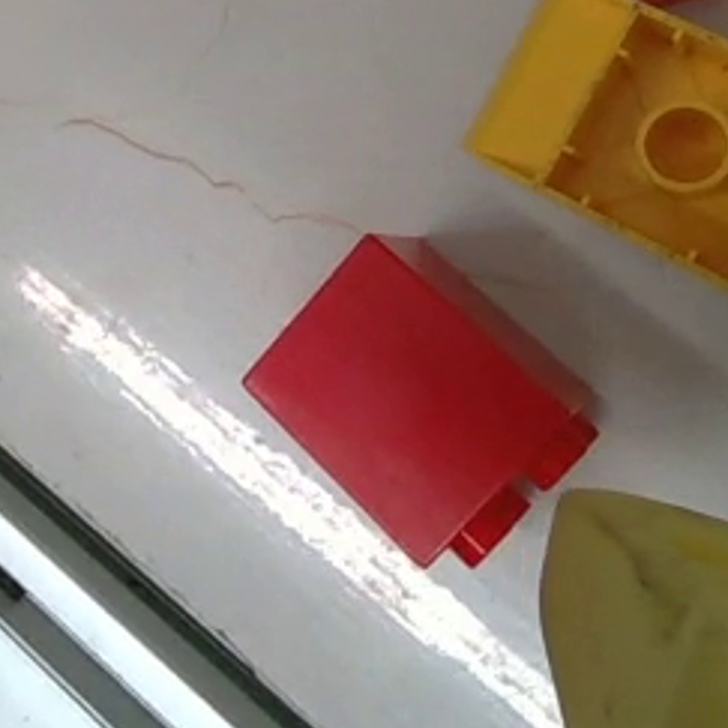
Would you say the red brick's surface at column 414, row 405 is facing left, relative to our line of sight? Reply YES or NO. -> YES
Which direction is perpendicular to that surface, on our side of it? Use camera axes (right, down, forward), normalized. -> [-0.28, 0.07, -0.96]
